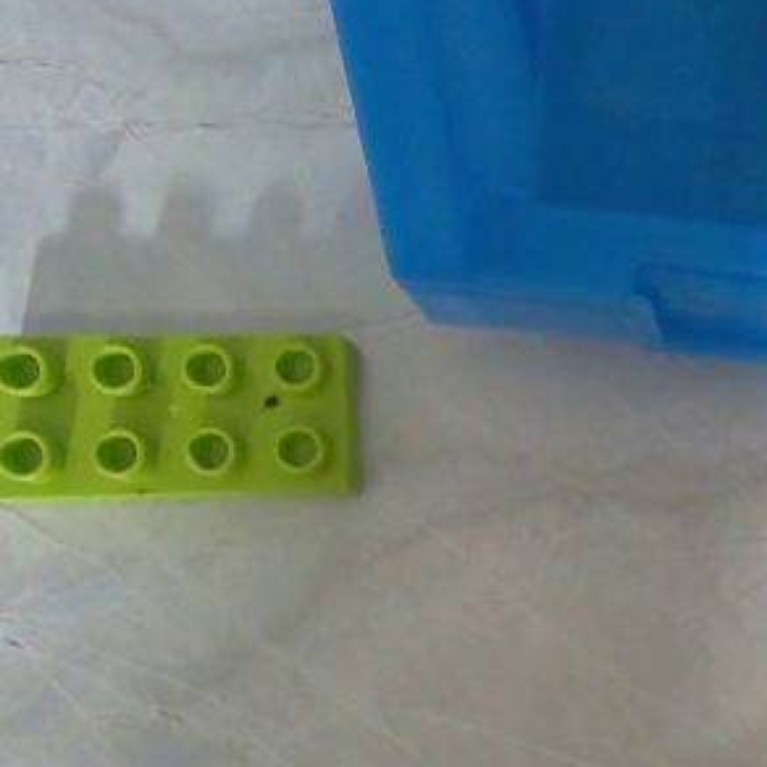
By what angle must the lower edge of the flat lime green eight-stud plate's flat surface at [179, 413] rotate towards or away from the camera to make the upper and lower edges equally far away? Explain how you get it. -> Normal (right, down, forward): x=-0.21, y=-0.21, z=-0.95
Result: turn it away from the camera by 11°
